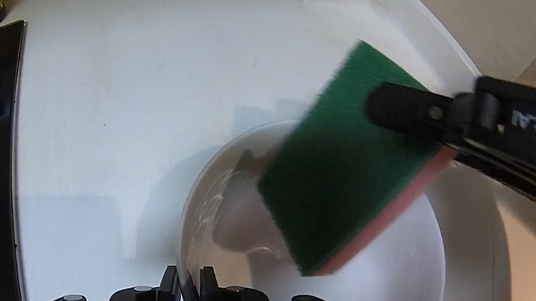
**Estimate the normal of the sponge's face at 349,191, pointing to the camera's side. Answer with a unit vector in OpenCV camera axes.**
x=-0.55, y=-0.07, z=-0.83

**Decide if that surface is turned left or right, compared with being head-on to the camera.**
Left

